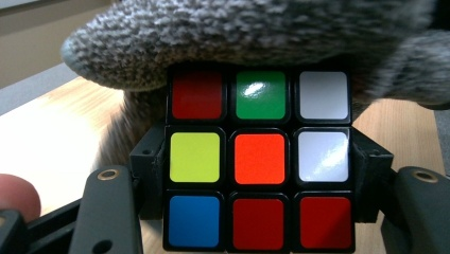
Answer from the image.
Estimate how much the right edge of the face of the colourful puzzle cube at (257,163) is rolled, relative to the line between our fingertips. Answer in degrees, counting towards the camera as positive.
4
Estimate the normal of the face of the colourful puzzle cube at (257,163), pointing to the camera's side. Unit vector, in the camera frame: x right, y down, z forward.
x=-0.06, y=-0.07, z=-1.00
